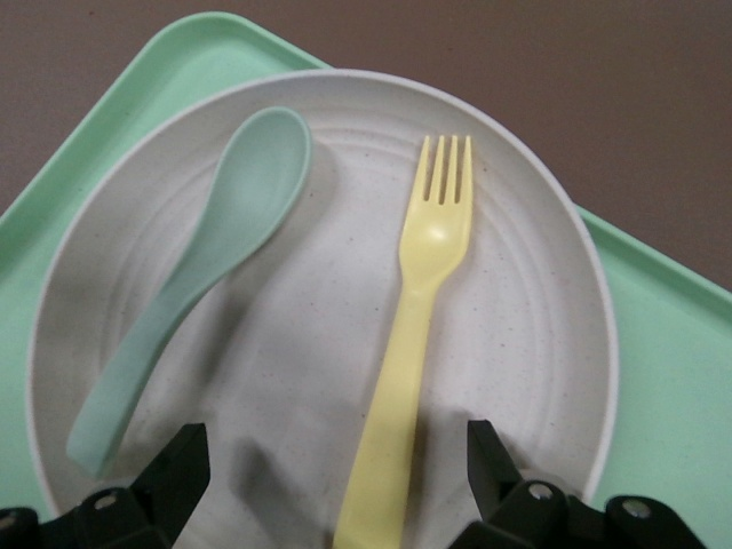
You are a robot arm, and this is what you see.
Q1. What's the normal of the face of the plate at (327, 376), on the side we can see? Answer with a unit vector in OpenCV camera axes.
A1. x=-0.12, y=-0.21, z=-0.97

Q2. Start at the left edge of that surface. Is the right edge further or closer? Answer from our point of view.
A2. Closer

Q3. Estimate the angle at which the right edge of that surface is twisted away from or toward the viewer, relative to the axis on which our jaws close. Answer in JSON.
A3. {"direction": "toward", "degrees": 7}

